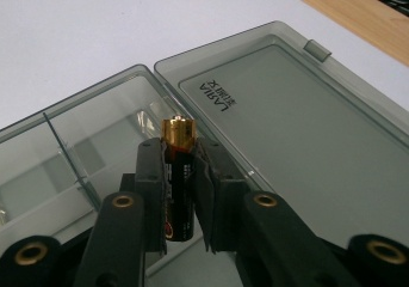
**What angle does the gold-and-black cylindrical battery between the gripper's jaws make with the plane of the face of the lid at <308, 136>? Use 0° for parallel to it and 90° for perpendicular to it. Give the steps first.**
Ends: upper <176, 116>; lower <182, 240>
Axis, lower to upper (right, down, forward): (-0.05, -1.00, 0.08)
Other normal: (0.17, -0.46, -0.87)
Result: 22 degrees

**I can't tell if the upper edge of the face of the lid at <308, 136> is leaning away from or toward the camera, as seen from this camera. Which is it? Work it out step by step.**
Normal (right, down, forward): (0.17, -0.46, -0.87)
Result: away from the camera

